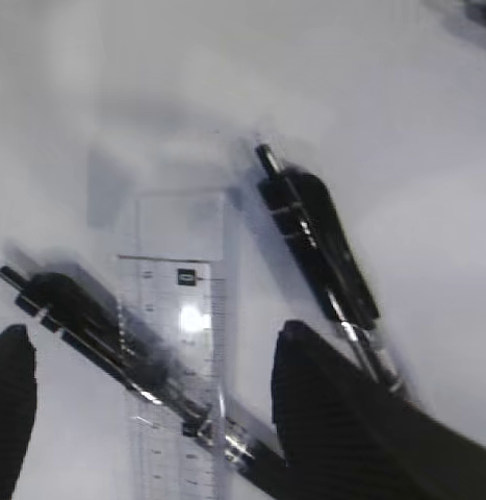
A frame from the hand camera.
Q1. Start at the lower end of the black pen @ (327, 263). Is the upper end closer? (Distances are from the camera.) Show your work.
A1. Ends: upper (267, 141); lower (394, 400)
Axis, lower to upper (right, down, forward): (-0.43, -0.85, -0.30)
Result: Yep

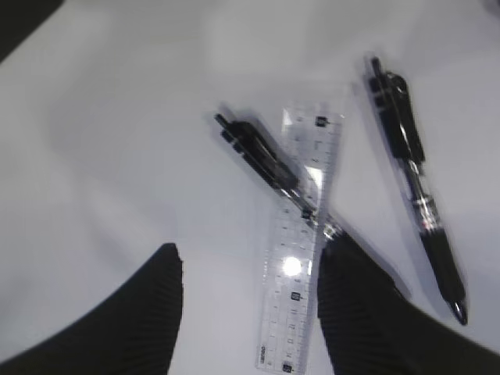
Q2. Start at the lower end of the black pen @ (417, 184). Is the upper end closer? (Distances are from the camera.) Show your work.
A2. Ends: upper (379, 56); lower (460, 325)
Axis, lower to upper (right, down, forward): (-0.32, -0.94, -0.12)
Result: Yep

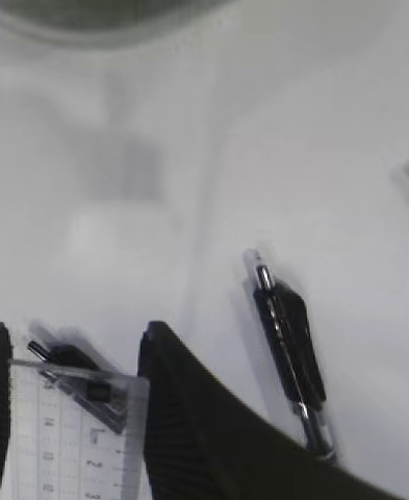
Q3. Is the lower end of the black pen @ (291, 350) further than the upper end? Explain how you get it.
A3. Ends: lower (328, 463); upper (259, 250)
Axis, upper to lower (right, down, forward): (0.30, 0.90, 0.31)
Result: Yep

